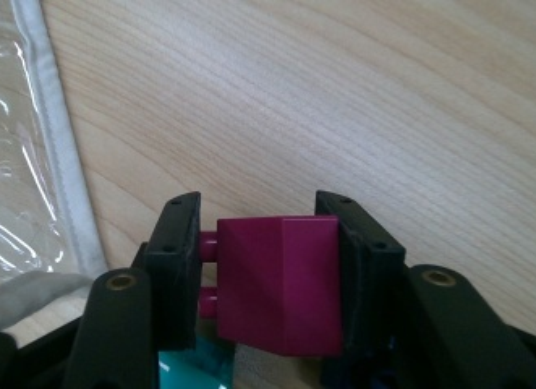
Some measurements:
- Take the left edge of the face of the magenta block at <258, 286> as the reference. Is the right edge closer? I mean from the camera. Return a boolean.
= True
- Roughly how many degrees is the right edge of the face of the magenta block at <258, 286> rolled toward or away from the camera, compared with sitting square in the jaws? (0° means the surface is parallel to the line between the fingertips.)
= 28° toward.
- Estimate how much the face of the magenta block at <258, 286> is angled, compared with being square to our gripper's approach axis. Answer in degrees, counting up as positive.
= 20
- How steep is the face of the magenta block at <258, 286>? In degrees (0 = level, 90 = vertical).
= 27°.
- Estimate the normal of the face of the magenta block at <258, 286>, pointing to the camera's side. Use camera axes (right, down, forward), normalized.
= x=-0.36, y=-0.04, z=-0.93
